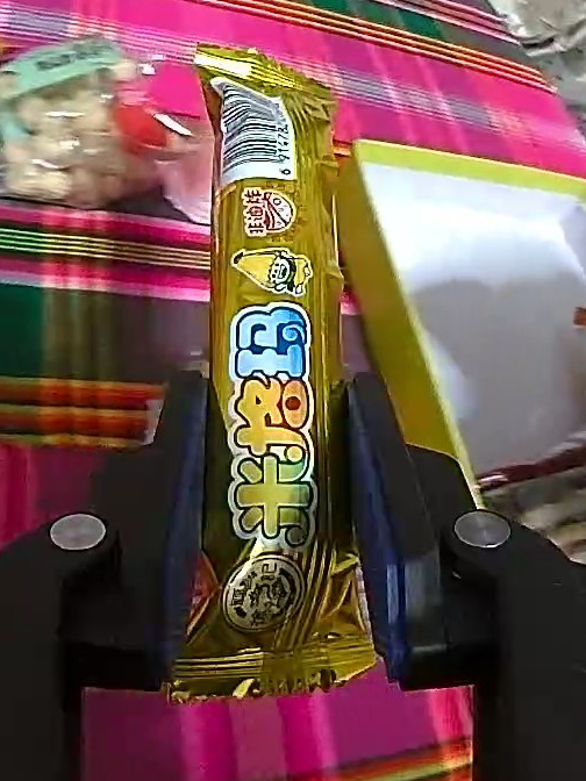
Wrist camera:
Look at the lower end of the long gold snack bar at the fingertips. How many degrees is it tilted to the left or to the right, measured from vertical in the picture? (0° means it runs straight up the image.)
0 degrees.

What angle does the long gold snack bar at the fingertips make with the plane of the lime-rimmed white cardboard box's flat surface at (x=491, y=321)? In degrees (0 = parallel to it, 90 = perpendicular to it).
11 degrees.

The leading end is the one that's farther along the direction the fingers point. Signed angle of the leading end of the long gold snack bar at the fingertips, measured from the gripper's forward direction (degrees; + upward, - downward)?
41

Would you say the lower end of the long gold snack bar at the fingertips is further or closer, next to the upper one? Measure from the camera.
Closer.

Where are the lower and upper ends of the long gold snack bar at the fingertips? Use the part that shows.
(x=276, y=698) and (x=273, y=46)

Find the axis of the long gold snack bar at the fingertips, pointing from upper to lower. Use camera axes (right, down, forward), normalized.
(0.02, 0.94, -0.34)

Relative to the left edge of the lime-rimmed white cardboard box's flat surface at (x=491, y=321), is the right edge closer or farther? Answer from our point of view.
Farther.

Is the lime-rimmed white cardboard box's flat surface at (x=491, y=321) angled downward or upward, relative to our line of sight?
Upward.

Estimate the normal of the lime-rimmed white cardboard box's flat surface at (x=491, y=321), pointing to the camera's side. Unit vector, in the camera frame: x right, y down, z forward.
(0.37, -0.48, -0.79)

